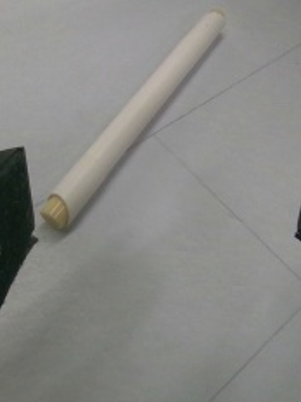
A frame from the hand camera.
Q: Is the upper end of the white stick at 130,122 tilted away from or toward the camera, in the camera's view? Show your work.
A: Ends: upper 222,11; lower 48,223
Axis, lower to upper (right, down, forward): x=0.50, y=-0.73, z=0.47
Result: away
